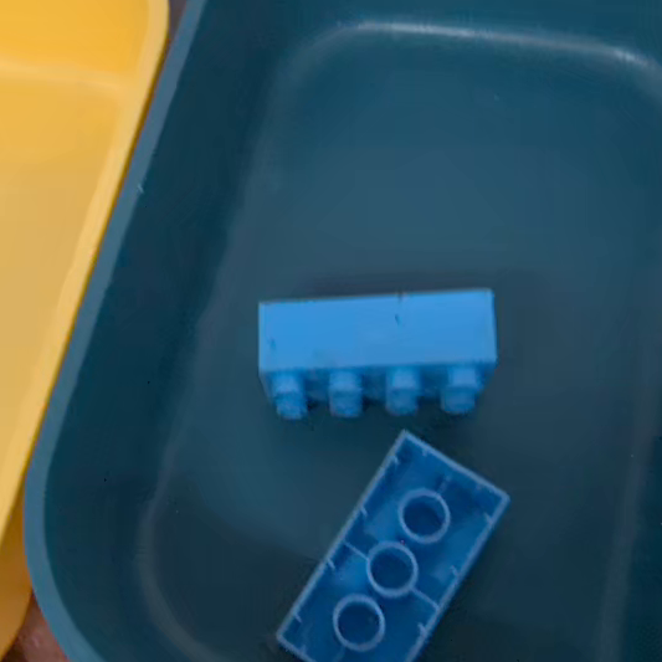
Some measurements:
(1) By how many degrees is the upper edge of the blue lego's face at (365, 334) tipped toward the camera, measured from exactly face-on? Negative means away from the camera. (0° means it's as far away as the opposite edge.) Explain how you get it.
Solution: Normal (right, down, forward): x=-0.02, y=-0.37, z=-0.93
Result: -21
